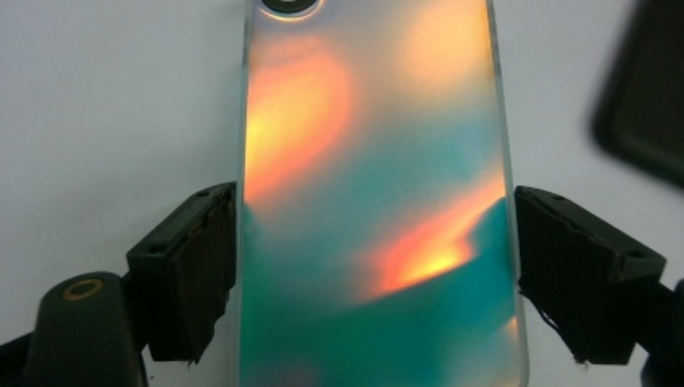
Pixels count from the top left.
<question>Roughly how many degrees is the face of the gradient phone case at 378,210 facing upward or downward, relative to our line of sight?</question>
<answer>upward by 4°</answer>
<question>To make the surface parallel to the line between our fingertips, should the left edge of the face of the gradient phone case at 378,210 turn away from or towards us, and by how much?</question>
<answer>0°</answer>
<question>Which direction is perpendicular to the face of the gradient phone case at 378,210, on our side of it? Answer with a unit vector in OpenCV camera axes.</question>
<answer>[0.01, -0.11, -0.99]</answer>
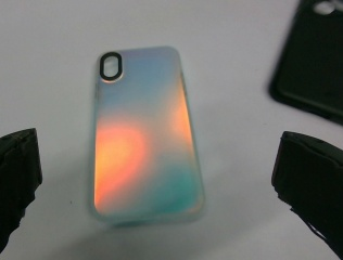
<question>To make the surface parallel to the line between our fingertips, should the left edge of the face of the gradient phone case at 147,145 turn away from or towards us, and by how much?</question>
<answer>turn it towards us by 4°</answer>
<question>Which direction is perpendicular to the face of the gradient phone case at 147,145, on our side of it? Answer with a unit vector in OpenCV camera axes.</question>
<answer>[0.08, -0.44, -0.89]</answer>
